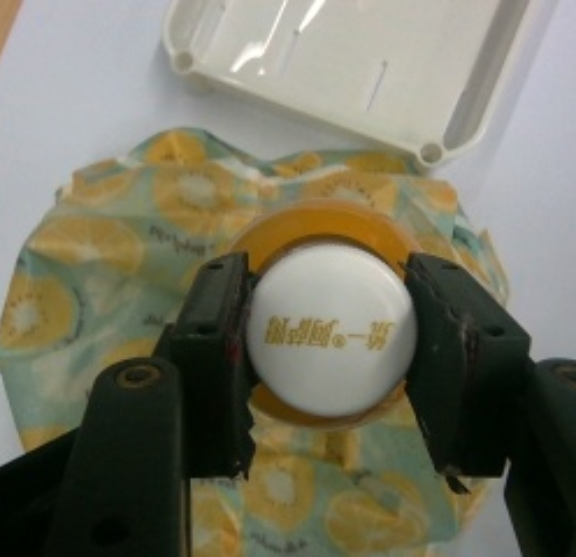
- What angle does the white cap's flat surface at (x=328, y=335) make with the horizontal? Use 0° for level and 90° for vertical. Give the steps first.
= Normal (right, down, forward): x=-0.03, y=0.07, z=-1.00
Up: x=-0.10, y=-0.03, z=-0.99
Result: 7 deg.
